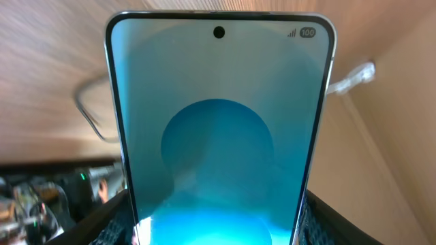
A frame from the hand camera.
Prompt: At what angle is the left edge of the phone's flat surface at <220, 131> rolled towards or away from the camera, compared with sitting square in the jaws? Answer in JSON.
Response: {"direction": "away", "degrees": 1}

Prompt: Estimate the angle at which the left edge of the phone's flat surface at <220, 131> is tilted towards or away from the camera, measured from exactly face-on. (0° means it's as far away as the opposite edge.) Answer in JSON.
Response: {"direction": "away", "degrees": 1}

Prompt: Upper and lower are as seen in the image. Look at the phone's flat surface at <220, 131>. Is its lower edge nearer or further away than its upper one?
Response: further away

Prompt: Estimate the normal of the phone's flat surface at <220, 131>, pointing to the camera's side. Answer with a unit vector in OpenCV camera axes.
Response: (-0.03, 0.35, -0.93)

